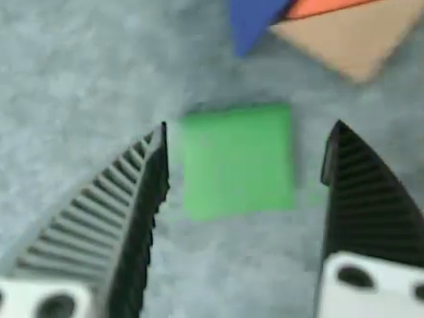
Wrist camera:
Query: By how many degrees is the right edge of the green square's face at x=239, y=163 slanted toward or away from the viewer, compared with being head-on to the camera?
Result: Away by 5°.
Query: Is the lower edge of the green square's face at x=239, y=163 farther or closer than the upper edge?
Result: Farther.
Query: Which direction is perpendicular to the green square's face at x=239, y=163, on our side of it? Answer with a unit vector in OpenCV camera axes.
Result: [0.02, 0.45, -0.89]
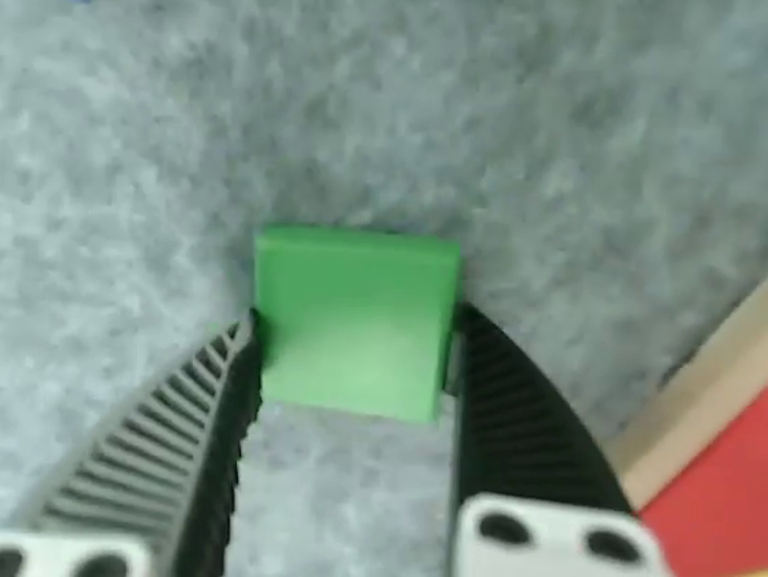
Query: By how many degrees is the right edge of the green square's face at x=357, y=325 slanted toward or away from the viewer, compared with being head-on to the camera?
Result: Toward by 5°.
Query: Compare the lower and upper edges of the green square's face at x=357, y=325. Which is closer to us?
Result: Upper.
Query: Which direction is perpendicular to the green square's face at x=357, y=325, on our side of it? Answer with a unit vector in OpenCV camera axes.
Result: [-0.04, 0.43, -0.90]
